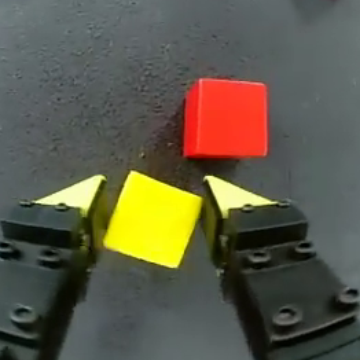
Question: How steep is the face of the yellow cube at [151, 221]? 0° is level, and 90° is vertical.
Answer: 2°

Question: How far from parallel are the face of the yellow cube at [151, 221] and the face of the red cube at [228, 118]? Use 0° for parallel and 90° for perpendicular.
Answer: 2°

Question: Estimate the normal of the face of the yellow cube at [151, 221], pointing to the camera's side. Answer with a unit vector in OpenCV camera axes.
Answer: x=0.17, y=0.03, z=-0.98

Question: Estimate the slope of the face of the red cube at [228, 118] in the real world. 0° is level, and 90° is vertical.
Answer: 1°

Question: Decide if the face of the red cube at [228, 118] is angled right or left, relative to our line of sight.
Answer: right

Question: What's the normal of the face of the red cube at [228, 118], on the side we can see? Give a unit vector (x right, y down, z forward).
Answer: x=0.15, y=0.05, z=-0.99

